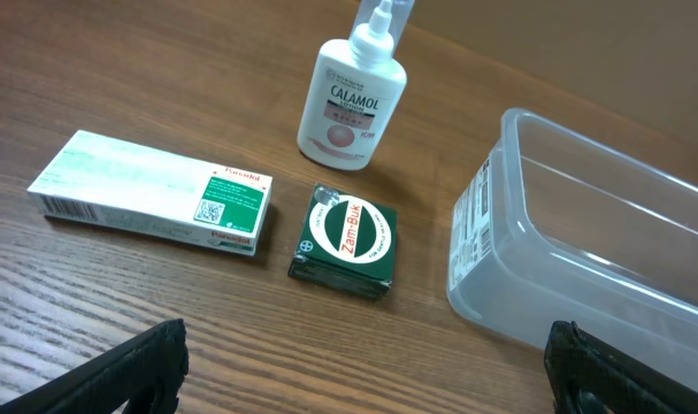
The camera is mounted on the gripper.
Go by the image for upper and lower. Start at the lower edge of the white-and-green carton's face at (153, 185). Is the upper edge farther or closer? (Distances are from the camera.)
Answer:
Farther.
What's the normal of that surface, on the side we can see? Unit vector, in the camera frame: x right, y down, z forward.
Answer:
x=0.24, y=-0.59, z=-0.77
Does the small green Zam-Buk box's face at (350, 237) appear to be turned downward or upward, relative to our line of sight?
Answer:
Up.
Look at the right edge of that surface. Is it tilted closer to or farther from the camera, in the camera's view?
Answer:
Farther.
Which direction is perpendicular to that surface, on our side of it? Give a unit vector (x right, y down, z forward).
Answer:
x=0.30, y=-0.63, z=-0.72
